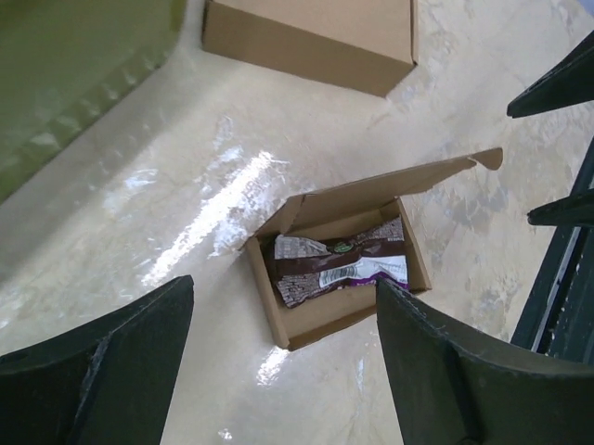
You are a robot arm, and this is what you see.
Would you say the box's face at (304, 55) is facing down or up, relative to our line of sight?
down
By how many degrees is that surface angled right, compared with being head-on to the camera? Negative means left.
-1
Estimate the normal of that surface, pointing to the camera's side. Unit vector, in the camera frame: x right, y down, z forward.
(-0.02, 0.95, -0.33)
